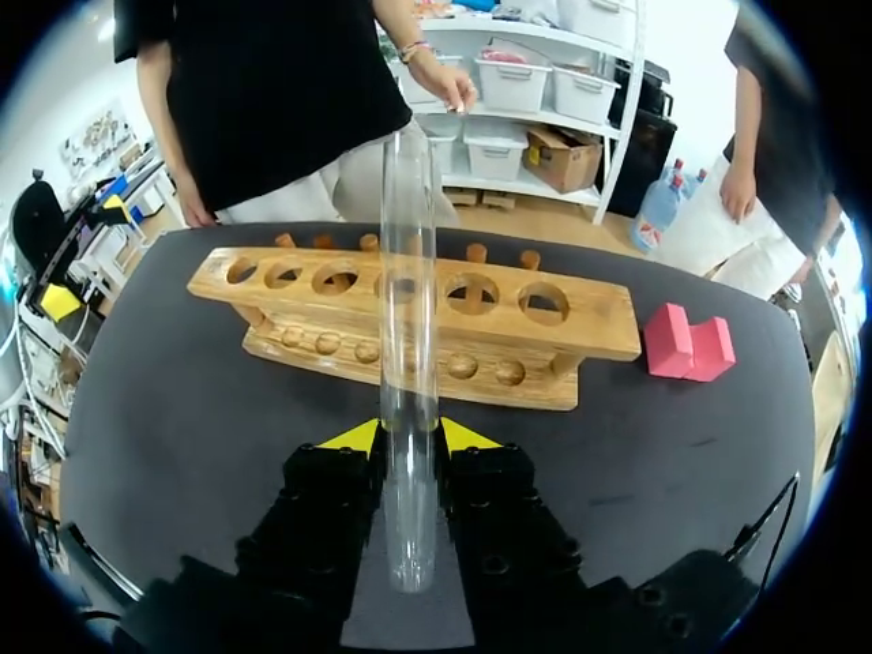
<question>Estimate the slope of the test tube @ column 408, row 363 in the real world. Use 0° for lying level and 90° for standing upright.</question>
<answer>24°.</answer>
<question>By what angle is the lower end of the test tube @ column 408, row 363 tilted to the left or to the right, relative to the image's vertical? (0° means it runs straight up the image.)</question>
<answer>0°.</answer>
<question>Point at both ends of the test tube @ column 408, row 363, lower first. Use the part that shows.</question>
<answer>column 412, row 592 and column 409, row 130</answer>
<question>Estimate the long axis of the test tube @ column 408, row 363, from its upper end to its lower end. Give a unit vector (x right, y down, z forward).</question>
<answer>[0.01, 0.99, -0.11]</answer>
